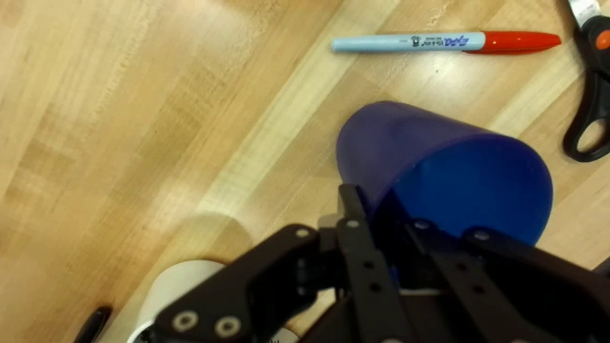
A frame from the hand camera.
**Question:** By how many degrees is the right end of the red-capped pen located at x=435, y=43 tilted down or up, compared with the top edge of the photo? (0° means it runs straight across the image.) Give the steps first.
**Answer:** Ends: right x=560, y=42; left x=331, y=44
Result: 0°

